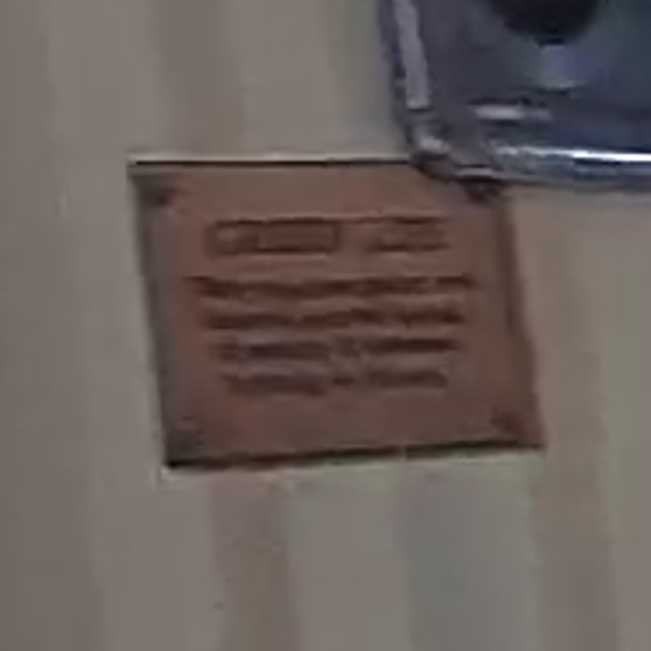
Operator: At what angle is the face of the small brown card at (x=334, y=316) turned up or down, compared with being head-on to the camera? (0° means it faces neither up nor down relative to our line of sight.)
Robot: Up by 18°.
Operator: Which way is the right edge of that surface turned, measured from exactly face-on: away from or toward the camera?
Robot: Away.
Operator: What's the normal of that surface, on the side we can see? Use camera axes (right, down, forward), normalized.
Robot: (0.48, -0.27, -0.83)
